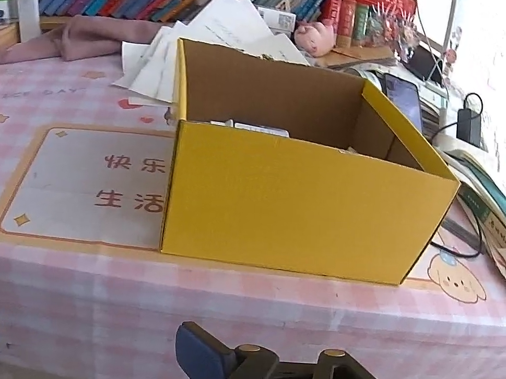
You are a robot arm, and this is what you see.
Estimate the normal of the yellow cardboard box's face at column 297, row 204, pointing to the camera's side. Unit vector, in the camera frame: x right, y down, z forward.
[0.13, 0.59, -0.80]
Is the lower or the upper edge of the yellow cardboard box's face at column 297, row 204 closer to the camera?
the upper edge
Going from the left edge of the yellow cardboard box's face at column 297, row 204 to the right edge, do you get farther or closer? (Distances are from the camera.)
farther
